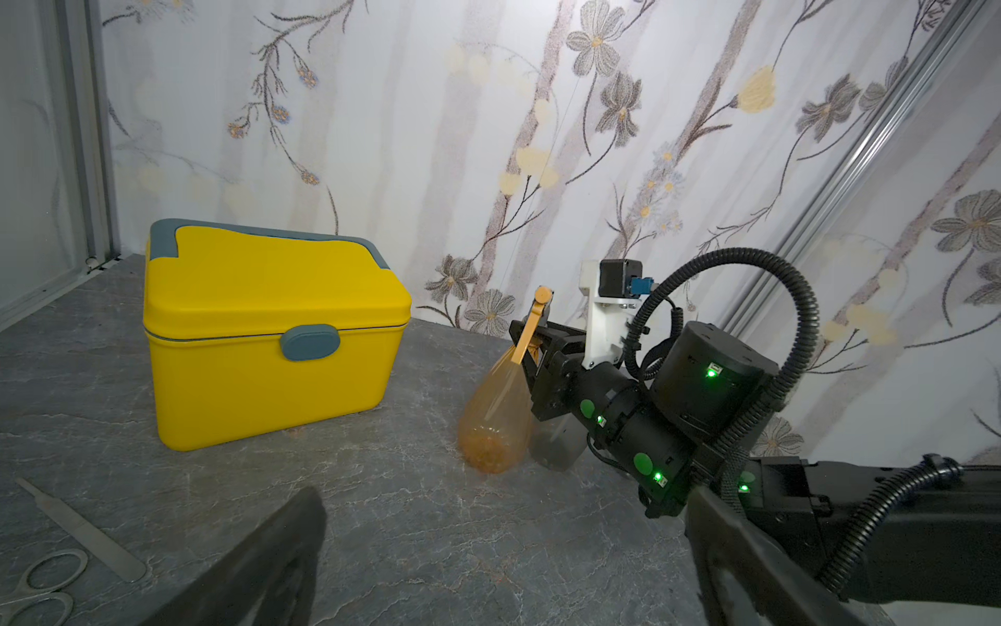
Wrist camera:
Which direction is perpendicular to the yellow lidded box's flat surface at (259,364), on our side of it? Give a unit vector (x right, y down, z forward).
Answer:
(0.58, 0.58, -0.57)
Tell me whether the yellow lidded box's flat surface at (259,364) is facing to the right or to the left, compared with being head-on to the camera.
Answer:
right
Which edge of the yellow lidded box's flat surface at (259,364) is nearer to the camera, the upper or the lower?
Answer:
upper
